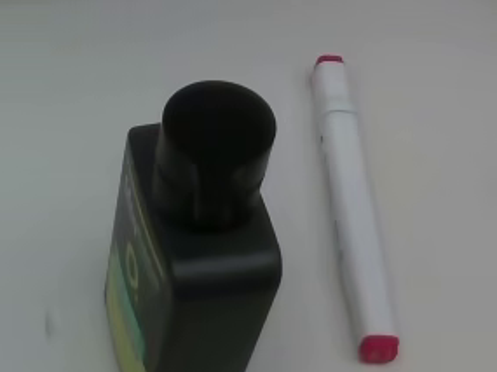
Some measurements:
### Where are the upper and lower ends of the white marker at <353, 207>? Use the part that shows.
<328, 55> and <379, 363>

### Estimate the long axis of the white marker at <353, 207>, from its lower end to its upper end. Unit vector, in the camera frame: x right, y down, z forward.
(-0.07, -0.79, 0.60)

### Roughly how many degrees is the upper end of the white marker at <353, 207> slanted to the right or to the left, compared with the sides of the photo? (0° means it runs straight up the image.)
9° left.

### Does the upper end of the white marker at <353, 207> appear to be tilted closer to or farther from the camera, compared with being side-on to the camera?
Farther.

